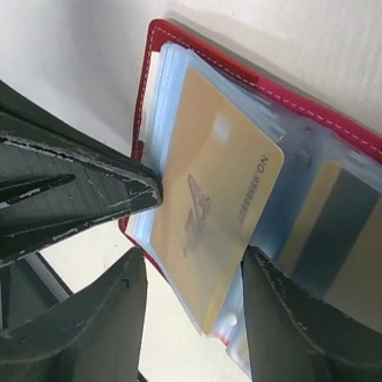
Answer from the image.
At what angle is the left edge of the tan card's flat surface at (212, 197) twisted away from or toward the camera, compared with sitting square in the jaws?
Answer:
54° away from the camera
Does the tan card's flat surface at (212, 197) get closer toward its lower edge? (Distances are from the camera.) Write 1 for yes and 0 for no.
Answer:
0
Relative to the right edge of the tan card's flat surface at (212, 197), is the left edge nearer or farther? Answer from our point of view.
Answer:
farther
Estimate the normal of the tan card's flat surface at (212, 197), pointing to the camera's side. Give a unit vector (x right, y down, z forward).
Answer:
[-0.82, 0.13, -0.56]
